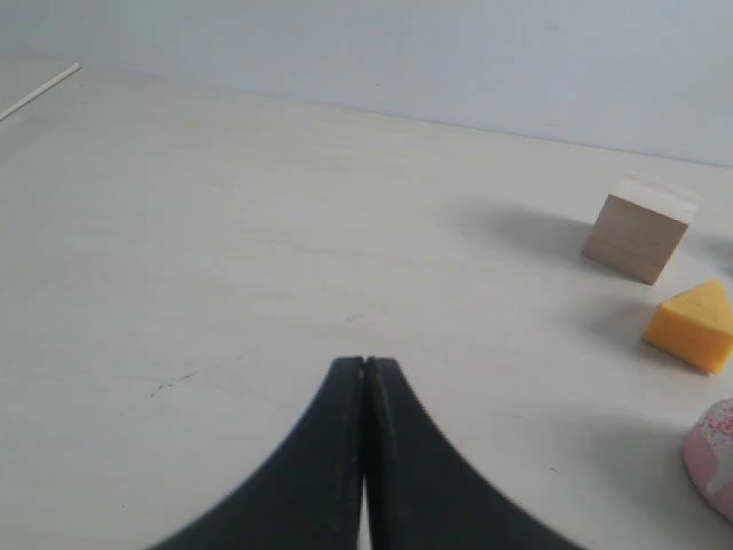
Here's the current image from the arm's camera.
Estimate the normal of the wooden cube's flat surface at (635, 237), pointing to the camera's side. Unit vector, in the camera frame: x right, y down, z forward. x=-0.58, y=0.45, z=-0.67
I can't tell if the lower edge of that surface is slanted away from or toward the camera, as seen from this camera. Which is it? away
